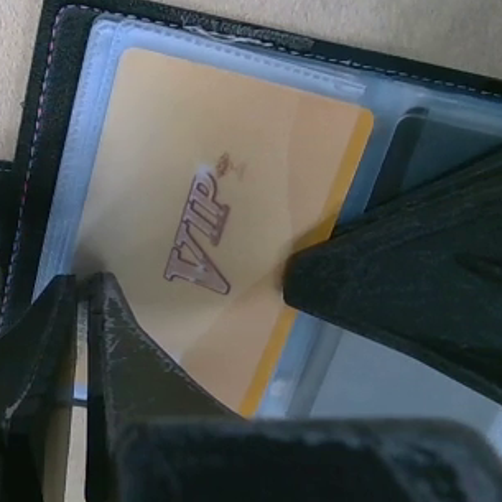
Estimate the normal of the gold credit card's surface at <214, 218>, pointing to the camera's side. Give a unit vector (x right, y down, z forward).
[0.22, 0.42, -0.88]

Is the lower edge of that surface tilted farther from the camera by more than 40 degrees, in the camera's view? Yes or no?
no

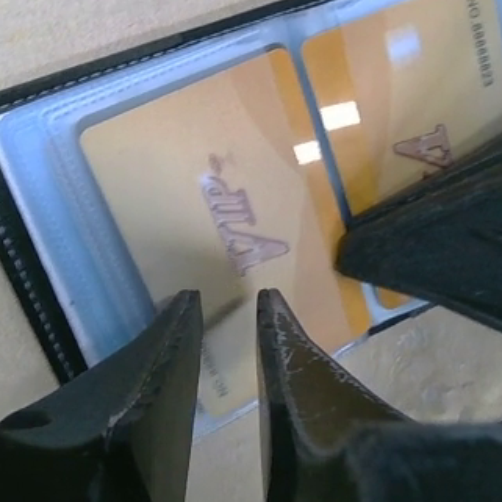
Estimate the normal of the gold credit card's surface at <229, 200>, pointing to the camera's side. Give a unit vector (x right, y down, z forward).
[0.35, 0.30, -0.89]

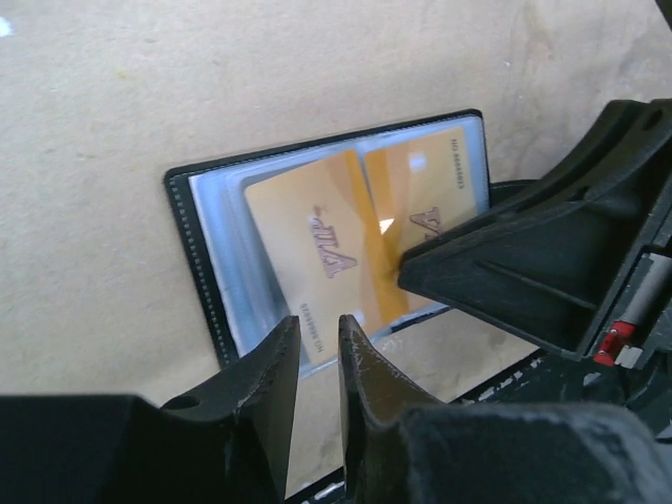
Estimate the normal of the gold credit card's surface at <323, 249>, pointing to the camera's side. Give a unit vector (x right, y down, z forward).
[0.39, 0.11, -0.91]

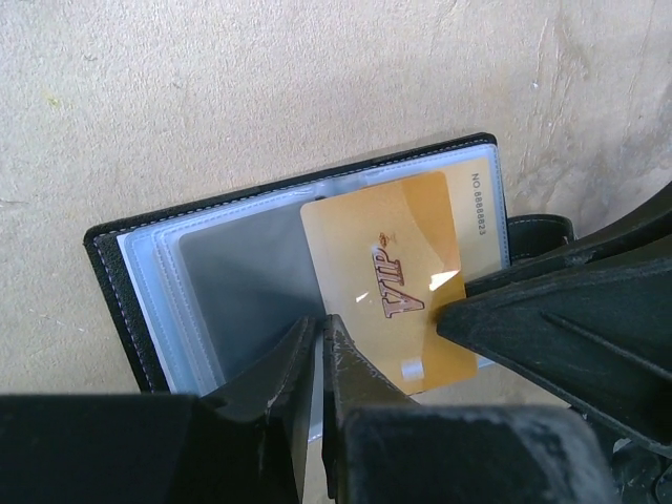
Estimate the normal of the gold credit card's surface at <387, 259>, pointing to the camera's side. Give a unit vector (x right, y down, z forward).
[0.17, 0.19, -0.97]

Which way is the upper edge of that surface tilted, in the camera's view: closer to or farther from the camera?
closer to the camera

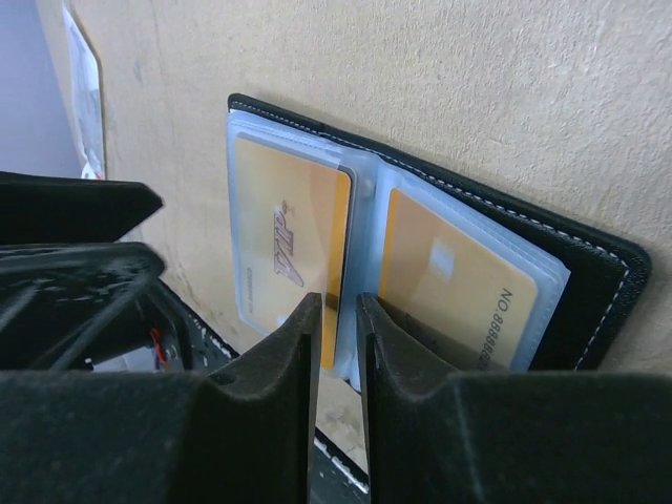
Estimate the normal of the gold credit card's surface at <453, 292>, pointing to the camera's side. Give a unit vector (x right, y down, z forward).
[-0.80, 0.25, -0.55]

